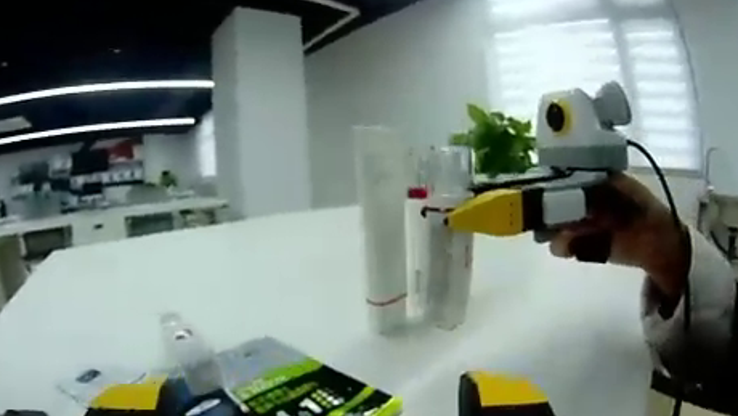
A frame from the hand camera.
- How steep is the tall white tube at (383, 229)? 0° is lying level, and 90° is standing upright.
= 87 deg
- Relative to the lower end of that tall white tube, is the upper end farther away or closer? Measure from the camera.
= Closer
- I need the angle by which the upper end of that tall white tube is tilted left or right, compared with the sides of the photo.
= 4 deg left
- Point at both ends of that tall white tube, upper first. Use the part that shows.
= (374, 125) and (388, 333)
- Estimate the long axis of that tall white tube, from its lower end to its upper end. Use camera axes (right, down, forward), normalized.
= (-0.08, -0.99, -0.08)
